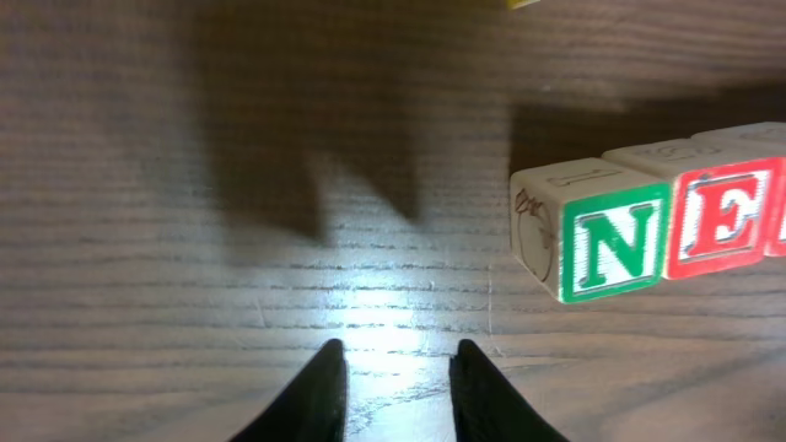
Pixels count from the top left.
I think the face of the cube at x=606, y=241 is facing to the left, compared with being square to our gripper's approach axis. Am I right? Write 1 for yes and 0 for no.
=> 0
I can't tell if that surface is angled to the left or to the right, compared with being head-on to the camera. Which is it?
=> right
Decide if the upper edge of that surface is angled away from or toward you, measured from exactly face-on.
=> toward
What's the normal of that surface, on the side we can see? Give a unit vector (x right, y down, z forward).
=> x=0.13, y=0.32, z=-0.94
